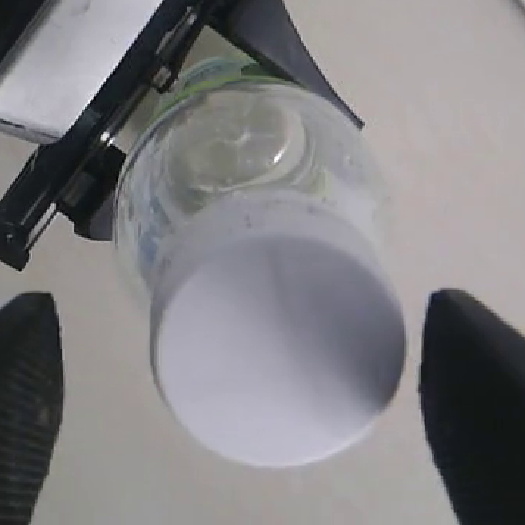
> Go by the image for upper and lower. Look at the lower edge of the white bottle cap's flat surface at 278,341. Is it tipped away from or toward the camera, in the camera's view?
Away
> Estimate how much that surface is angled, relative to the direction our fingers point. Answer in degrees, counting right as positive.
0
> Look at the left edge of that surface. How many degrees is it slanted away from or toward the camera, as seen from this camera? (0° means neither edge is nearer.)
4 deg toward
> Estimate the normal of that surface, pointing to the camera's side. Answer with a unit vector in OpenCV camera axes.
[0.05, 0.17, -0.98]
